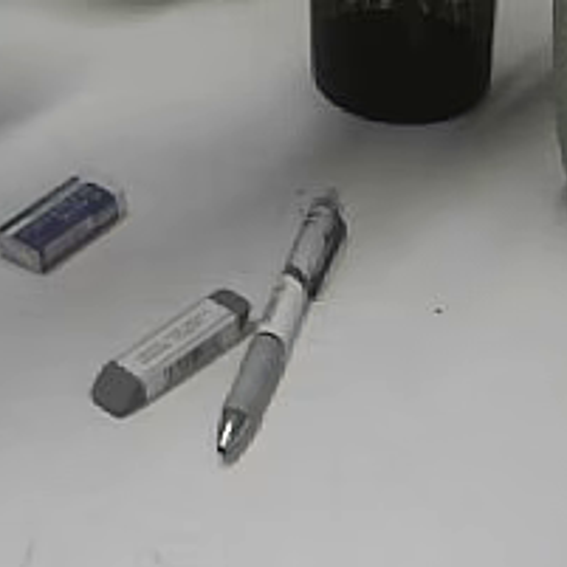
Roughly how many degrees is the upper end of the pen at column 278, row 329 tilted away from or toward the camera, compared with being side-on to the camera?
Away by 46°

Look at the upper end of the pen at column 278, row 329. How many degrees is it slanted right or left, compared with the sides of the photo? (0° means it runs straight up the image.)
Right by 24°

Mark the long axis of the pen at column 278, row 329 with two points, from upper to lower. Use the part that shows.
column 338, row 195 and column 219, row 460

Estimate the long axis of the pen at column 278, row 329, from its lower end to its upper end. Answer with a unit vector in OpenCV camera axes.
[0.30, -0.61, 0.73]

